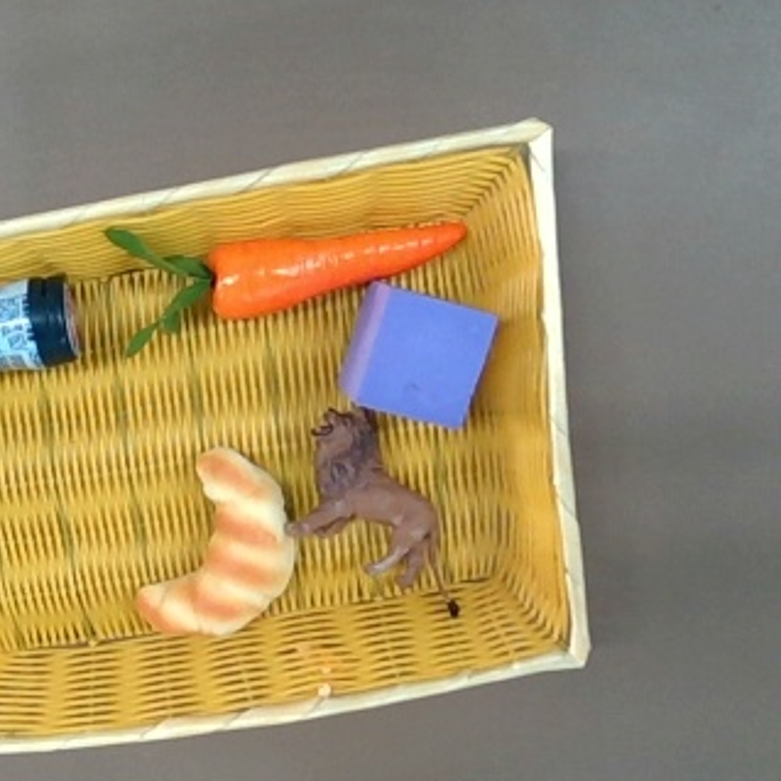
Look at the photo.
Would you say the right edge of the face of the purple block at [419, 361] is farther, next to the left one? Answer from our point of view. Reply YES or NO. YES
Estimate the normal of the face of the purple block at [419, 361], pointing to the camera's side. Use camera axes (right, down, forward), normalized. x=0.15, y=0.16, z=-0.98
